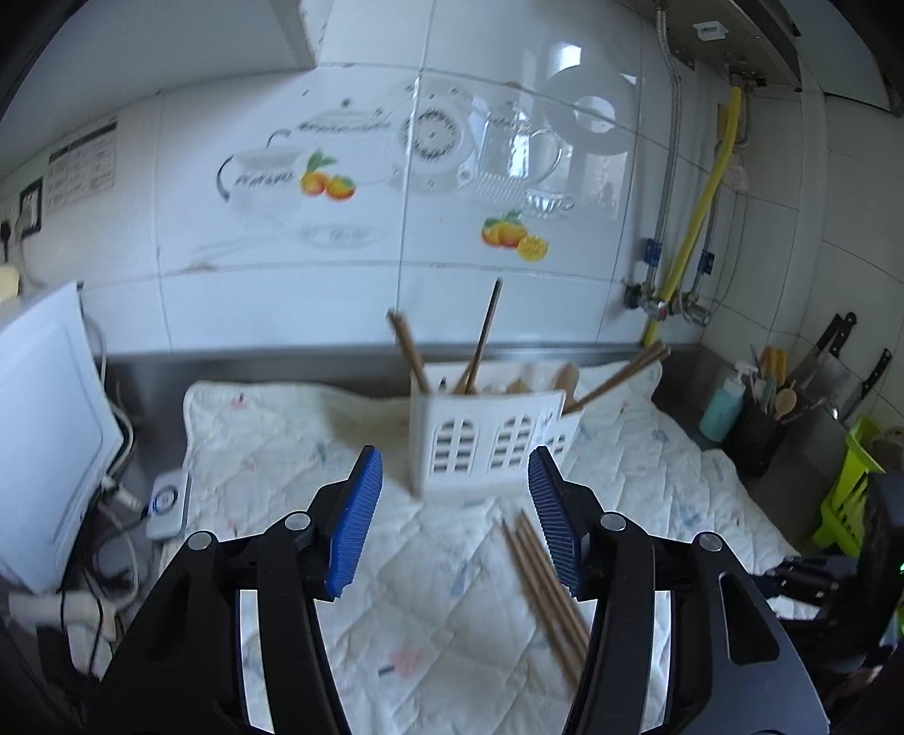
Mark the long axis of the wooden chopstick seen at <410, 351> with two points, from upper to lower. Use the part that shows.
<393, 308> and <427, 394>
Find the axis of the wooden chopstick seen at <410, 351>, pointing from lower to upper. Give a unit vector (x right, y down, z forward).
(-0.20, -0.67, -0.72)
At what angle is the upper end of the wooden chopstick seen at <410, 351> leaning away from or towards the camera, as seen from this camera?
Towards by 42°
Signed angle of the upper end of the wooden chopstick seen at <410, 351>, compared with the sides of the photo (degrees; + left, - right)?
22
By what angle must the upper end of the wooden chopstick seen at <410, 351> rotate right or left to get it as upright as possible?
Turn it right by 20°
